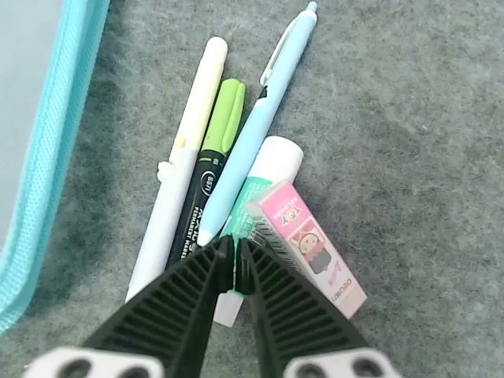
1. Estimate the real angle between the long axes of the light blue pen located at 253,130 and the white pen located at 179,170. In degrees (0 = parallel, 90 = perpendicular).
10 degrees
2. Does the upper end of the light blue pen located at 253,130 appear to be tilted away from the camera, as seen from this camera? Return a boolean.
true
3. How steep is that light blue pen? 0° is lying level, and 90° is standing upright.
4 degrees
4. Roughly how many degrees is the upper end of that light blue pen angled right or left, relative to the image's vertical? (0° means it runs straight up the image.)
right by 24 degrees
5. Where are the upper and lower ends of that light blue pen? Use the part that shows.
311,0 and 202,246
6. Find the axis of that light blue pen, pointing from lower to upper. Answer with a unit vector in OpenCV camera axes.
(0.36, -0.86, 0.36)
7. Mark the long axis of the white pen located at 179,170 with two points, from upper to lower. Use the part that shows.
219,37 and 138,303
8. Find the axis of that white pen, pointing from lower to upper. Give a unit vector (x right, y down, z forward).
(0.22, -0.93, 0.29)
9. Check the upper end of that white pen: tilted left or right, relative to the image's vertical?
right
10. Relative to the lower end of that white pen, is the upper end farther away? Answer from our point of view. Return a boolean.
true
